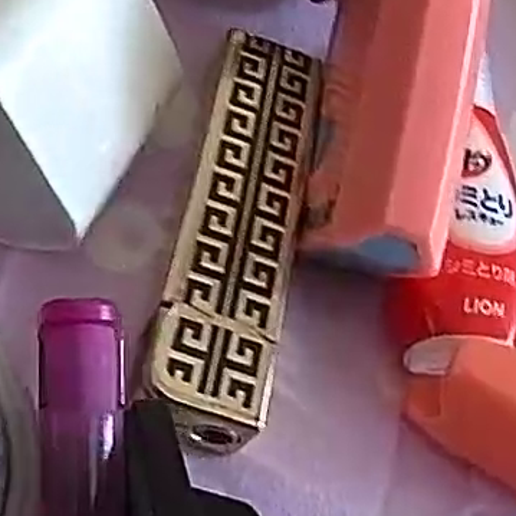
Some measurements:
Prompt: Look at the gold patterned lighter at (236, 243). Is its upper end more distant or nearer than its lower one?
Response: More distant

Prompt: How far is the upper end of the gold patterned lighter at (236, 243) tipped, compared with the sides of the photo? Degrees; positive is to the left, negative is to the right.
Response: -11

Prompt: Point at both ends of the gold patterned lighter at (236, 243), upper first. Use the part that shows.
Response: (273, 35) and (192, 449)

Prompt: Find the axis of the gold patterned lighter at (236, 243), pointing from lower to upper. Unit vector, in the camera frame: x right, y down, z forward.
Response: x=0.15, y=-0.84, z=0.52

